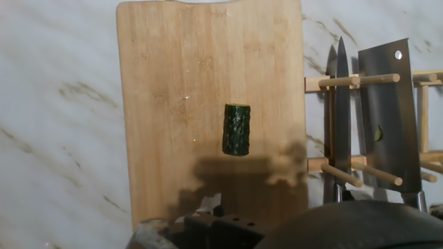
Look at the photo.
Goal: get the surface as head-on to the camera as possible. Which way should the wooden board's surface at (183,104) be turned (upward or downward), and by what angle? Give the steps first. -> Normal (right, down, forward): [0.07, 0.07, -1.00]
Result: 0°
